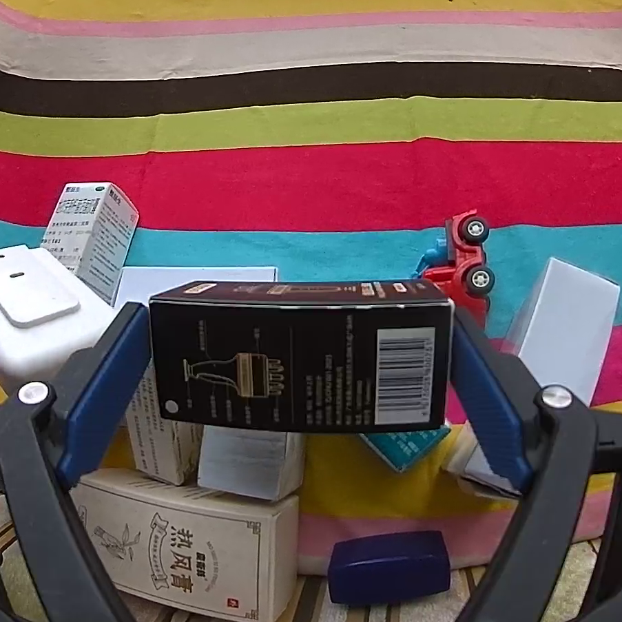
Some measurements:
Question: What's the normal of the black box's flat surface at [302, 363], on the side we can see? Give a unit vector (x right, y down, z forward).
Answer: [-0.13, 0.15, -0.98]

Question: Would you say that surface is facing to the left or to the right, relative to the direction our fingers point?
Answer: to the left

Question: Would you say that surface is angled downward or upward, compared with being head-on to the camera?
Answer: downward

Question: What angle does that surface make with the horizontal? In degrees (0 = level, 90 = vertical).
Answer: 28 degrees

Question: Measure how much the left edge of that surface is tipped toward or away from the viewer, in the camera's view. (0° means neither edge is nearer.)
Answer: 9 degrees away from the viewer

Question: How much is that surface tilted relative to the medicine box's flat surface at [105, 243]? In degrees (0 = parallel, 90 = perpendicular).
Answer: 86 degrees

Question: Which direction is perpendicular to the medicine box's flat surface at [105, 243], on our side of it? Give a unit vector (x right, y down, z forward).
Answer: [0.98, 0.03, -0.20]

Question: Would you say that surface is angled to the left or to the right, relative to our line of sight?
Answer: to the right

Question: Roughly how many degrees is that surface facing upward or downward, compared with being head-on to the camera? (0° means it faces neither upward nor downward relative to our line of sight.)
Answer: 2 degrees downward

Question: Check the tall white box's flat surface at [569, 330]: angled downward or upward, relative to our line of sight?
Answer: upward

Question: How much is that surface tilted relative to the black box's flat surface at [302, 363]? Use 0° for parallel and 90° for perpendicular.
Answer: 28 degrees

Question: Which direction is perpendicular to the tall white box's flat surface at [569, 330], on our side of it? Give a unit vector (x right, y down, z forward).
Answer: [-0.18, -0.33, -0.93]

